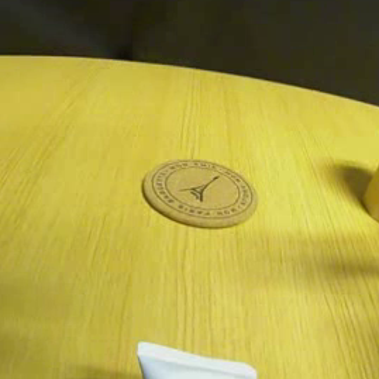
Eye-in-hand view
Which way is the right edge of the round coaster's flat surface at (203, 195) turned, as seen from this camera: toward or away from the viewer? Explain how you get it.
Normal (right, down, forward): [0.17, -0.78, -0.60]
Result: away
